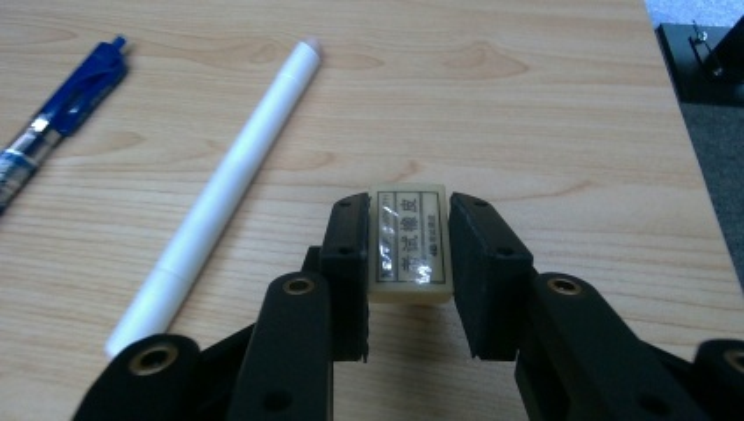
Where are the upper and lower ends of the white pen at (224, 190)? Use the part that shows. (316, 40) and (121, 360)
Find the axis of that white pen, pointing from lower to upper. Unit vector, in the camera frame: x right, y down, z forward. [0.31, -0.83, 0.46]
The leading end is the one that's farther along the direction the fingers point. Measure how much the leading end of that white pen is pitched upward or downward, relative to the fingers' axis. 43 degrees upward
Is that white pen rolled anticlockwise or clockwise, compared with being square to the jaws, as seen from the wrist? clockwise
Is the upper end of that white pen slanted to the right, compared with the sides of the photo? yes
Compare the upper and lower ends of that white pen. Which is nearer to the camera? the lower end
